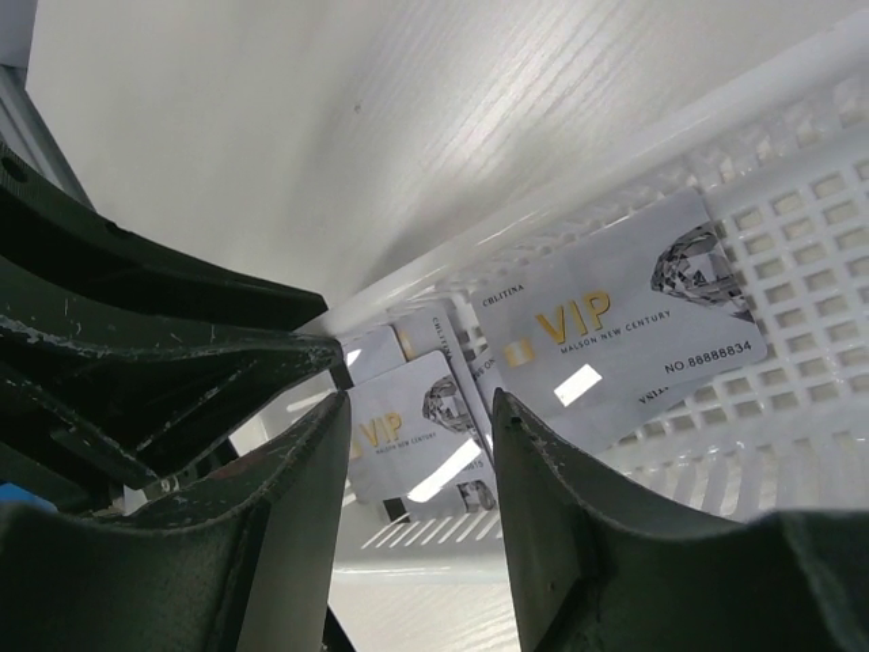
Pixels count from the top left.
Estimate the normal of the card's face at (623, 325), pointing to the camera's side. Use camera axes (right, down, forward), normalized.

(-0.59, 0.16, -0.79)

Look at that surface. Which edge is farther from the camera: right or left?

left

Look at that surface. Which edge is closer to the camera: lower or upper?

upper

